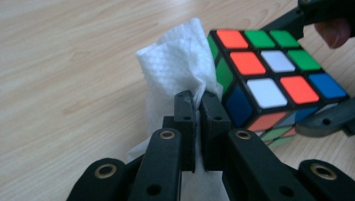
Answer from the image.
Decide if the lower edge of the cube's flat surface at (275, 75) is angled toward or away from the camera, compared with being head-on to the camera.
Toward the camera.

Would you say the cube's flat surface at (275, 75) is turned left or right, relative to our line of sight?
Right.

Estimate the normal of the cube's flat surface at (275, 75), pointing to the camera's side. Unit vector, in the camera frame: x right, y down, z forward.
x=0.17, y=-0.58, z=-0.80

